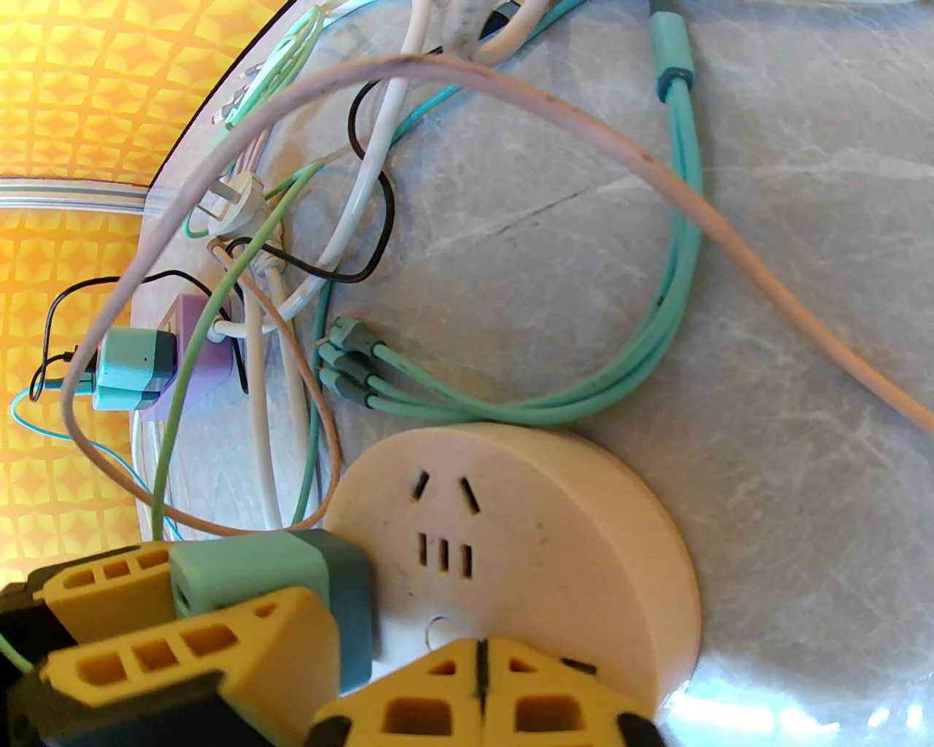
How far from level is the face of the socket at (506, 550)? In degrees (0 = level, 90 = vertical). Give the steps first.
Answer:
Normal (right, down, forward): (-0.64, -0.03, -0.77)
Up: (-0.66, -0.02, -0.75)
Result: 1°
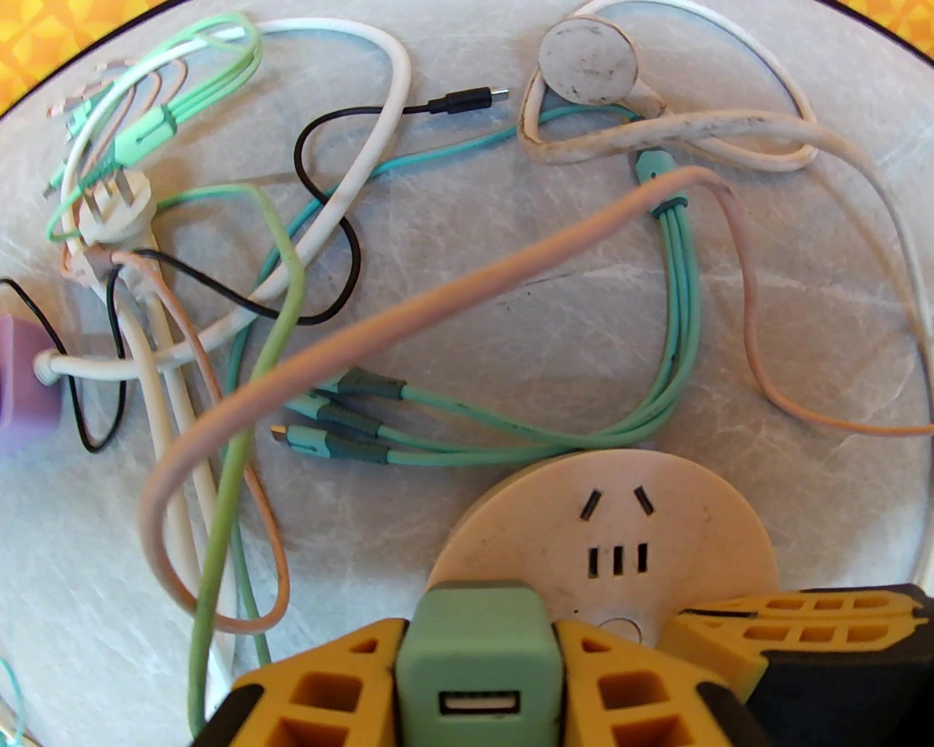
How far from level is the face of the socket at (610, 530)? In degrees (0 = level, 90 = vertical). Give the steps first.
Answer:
Normal (right, down, forward): (-0.03, -0.18, -0.98)
Up: (-0.04, -0.16, -0.99)
Result: 1°
